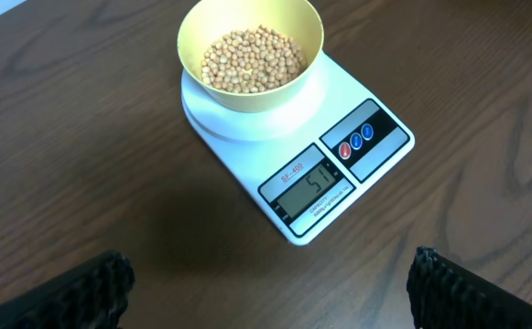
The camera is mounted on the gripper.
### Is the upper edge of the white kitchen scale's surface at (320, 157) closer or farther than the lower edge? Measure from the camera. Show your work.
Normal (right, down, forward): [0.00, -0.31, -0.95]
Result: Farther.

